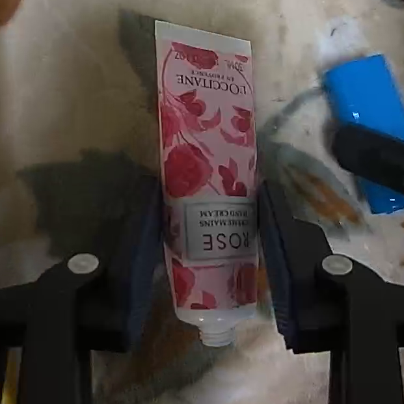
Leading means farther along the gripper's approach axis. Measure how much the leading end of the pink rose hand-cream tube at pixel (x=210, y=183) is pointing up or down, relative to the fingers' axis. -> Up by 50 degrees
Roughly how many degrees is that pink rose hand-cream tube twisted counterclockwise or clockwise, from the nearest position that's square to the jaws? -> Counterclockwise by 4 degrees
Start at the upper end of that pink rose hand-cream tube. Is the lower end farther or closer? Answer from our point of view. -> Closer
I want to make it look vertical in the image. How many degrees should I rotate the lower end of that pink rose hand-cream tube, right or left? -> Turn it left by 3 degrees
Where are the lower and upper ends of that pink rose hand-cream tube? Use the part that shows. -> (x=220, y=346) and (x=201, y=18)
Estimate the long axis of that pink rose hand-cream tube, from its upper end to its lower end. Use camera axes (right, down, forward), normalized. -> (0.05, 0.99, -0.13)
